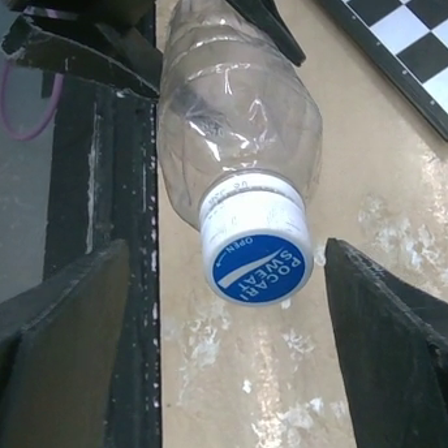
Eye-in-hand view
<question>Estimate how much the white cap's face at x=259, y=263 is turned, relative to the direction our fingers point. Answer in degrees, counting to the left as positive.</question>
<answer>0</answer>
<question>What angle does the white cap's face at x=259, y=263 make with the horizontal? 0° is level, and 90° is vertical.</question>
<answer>54 deg</answer>
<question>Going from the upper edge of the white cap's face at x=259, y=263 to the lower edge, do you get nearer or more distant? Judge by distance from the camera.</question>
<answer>more distant</answer>
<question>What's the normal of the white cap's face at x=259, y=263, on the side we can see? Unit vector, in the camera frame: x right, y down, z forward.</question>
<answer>[-0.01, 0.60, -0.80]</answer>
